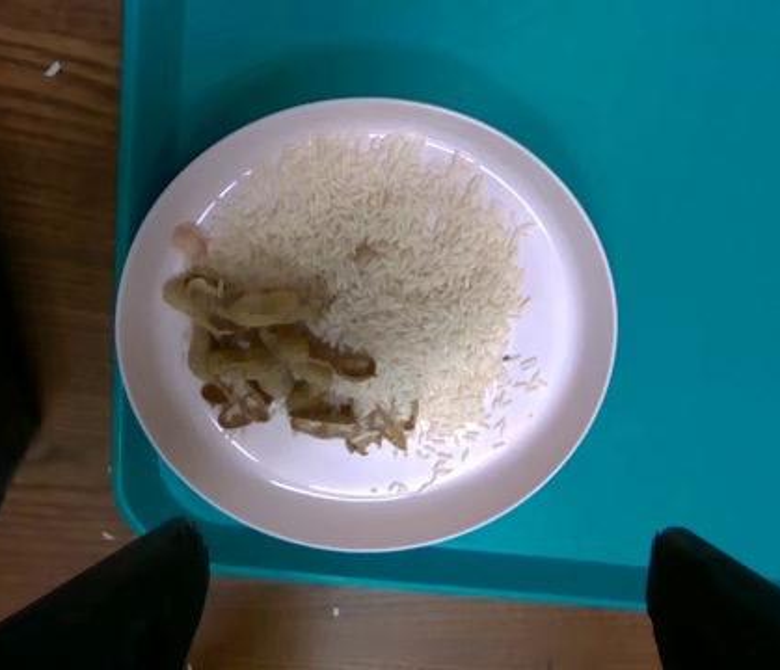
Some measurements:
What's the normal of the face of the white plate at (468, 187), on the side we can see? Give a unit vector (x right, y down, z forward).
x=0.04, y=0.41, z=-0.91
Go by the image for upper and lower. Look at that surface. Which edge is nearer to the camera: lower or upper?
The upper edge
